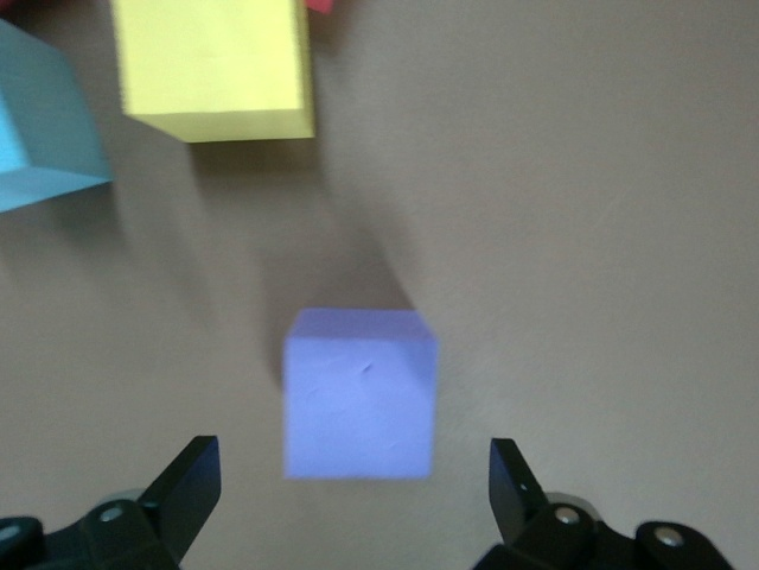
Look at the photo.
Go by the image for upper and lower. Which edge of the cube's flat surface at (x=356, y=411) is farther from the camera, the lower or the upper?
Lower.
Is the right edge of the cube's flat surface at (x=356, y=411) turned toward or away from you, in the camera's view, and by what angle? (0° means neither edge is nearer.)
Away by 1°.
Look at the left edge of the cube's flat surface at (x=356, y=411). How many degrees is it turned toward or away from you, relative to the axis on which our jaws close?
Toward by 4°.
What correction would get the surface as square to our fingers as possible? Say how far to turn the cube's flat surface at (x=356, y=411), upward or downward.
Turn it up by 3°.
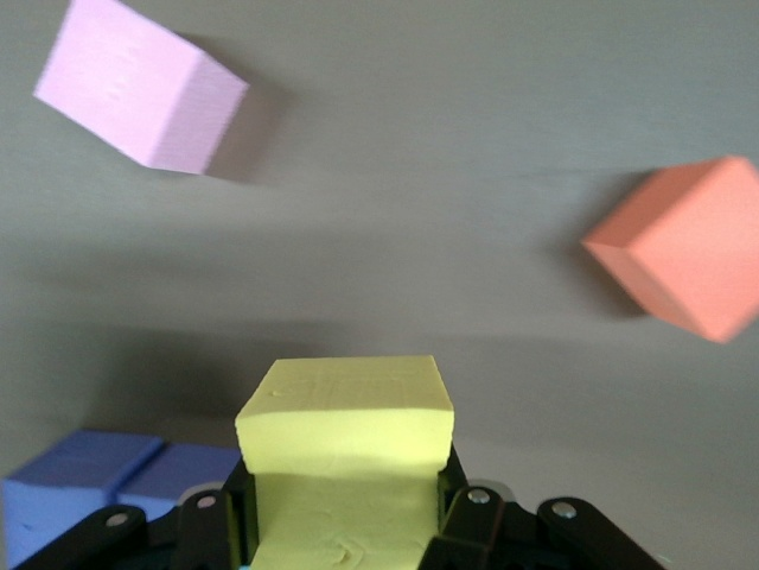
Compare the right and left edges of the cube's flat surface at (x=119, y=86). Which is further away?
Left.
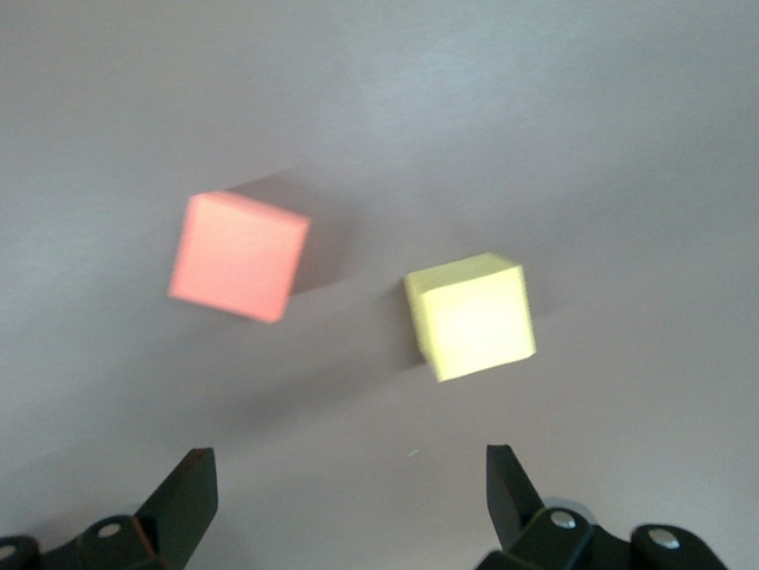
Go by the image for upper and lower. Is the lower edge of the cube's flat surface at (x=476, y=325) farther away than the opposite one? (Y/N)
Y
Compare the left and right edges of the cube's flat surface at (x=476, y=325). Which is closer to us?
Left.
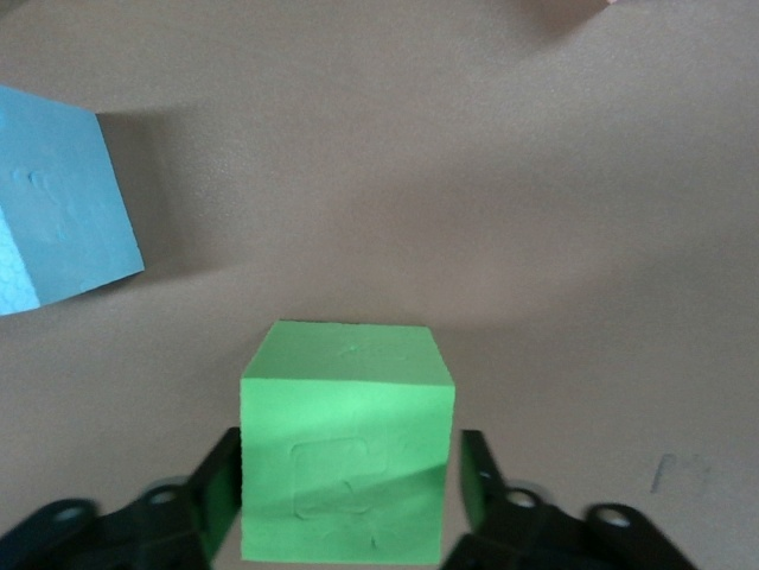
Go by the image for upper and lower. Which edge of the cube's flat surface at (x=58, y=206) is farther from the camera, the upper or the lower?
Upper.
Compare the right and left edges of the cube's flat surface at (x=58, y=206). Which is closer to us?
Left.
